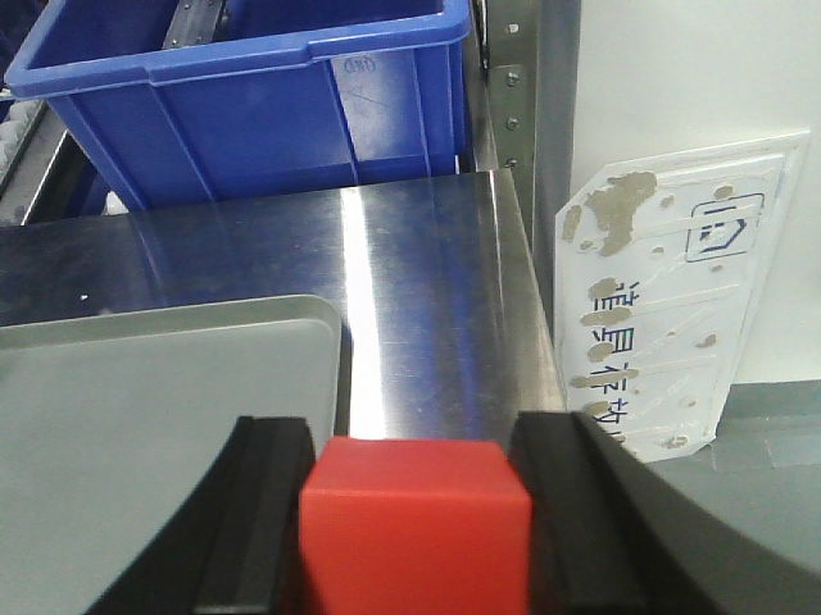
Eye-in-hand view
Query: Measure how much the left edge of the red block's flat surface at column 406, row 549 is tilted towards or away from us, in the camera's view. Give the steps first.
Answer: Normal (right, down, forward): x=0.03, y=0.18, z=-0.98
Result: towards by 2°
